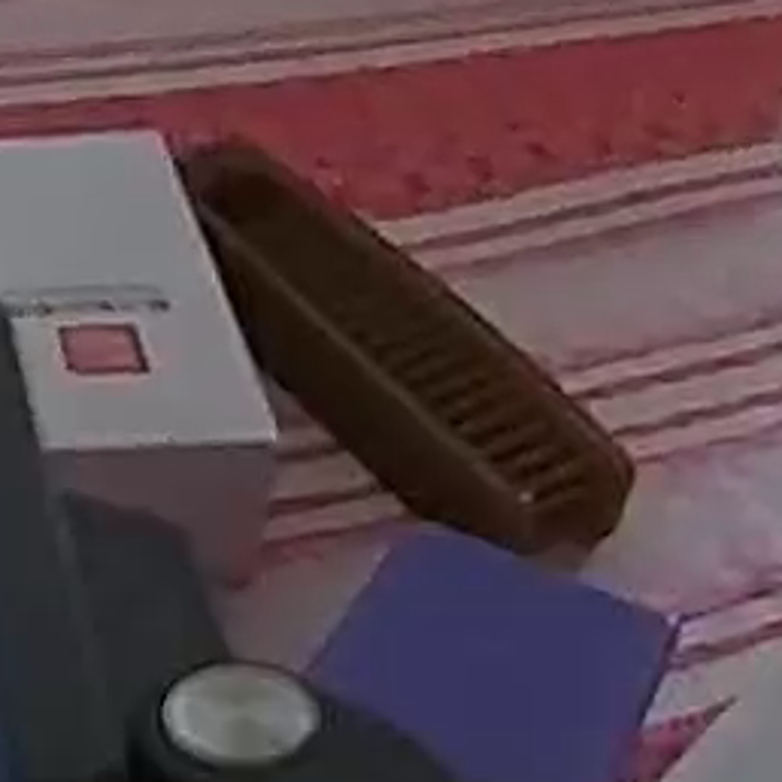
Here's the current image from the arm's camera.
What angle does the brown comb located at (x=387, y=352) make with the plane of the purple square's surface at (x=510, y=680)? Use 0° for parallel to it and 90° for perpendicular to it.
2 deg
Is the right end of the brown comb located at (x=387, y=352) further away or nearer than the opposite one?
nearer
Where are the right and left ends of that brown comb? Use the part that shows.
(x=594, y=556) and (x=177, y=149)
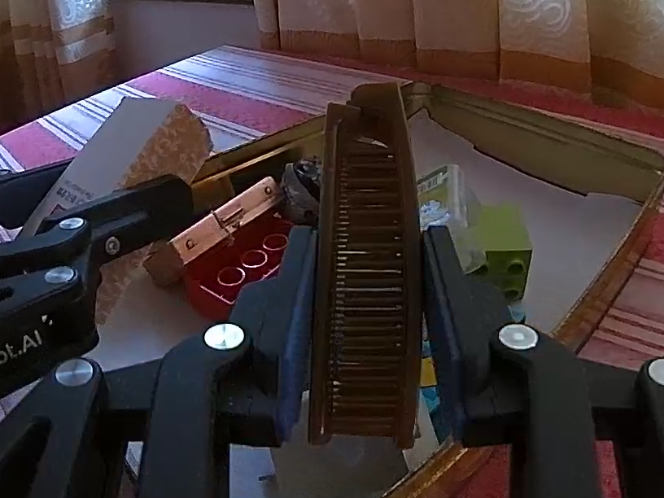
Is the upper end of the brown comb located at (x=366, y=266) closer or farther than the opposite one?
farther
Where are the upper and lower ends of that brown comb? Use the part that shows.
(x=366, y=83) and (x=366, y=446)
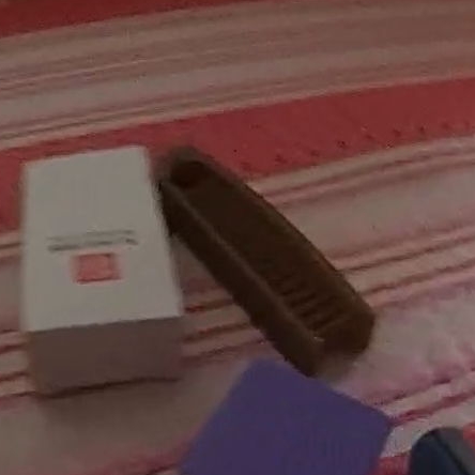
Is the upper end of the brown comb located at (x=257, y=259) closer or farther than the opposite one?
farther
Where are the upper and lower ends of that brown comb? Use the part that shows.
(x=163, y=155) and (x=349, y=364)
